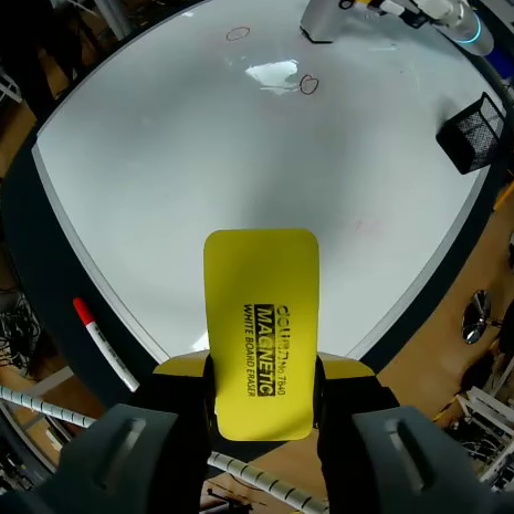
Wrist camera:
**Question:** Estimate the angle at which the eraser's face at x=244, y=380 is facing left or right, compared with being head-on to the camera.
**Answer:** Left by 4 degrees.

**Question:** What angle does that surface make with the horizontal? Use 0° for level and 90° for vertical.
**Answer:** 3 degrees.

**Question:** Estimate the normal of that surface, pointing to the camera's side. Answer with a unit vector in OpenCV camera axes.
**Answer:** x=-0.01, y=-0.04, z=-1.00

